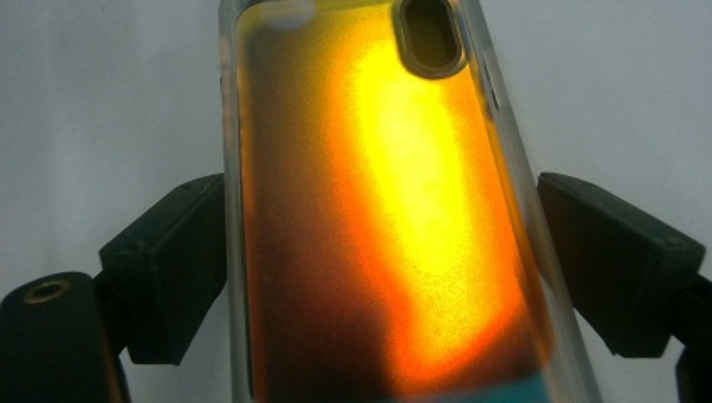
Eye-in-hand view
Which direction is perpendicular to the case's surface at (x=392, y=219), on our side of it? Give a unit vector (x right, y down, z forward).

x=0.04, y=-0.31, z=-0.95

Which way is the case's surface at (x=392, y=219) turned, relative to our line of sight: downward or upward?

upward

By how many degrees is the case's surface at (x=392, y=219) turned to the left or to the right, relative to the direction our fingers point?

3 degrees to the right

